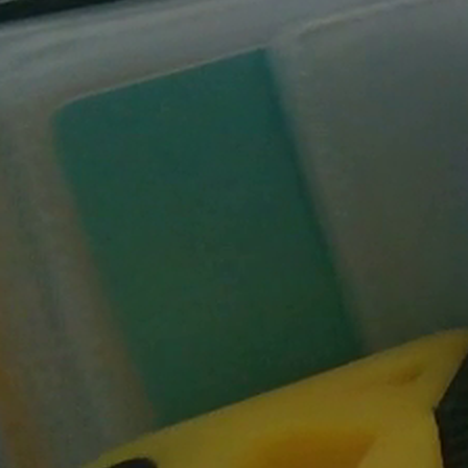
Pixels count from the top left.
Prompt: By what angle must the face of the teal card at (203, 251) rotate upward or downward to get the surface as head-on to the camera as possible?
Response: Turn it upward by 13 degrees

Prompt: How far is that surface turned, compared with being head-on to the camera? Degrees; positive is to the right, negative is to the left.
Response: 7

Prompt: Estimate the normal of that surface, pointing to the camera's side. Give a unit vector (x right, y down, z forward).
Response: (0.14, 0.20, -0.97)

